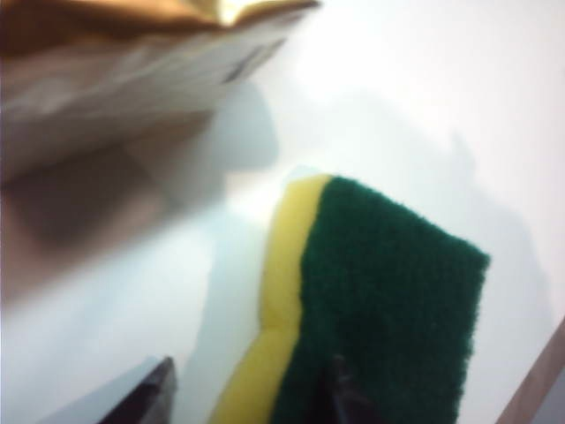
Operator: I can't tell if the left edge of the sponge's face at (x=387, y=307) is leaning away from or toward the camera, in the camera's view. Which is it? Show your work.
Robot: Normal (right, down, forward): [0.46, -0.07, -0.89]
Result: Toward.
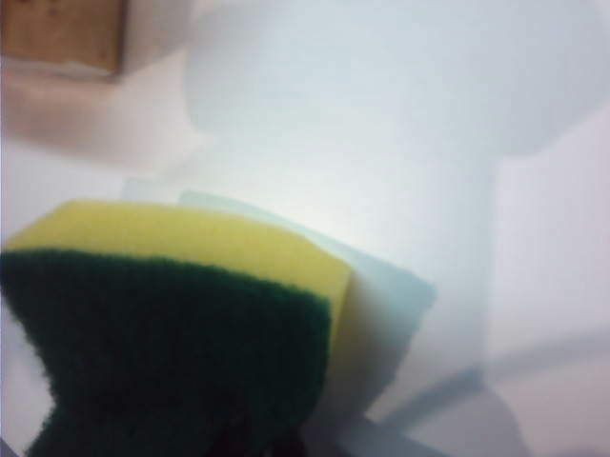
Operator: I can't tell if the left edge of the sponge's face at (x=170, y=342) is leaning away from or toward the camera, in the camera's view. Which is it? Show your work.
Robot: Normal (right, down, forward): [-0.18, 0.25, -0.95]
Result: Away.
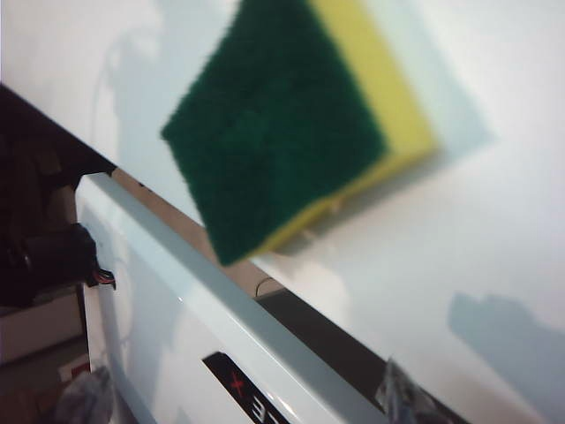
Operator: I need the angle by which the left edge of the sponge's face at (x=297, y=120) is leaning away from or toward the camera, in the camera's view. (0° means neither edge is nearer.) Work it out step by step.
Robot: Normal (right, down, forward): [-0.76, 0.25, -0.60]
Result: Away by 47 degrees.
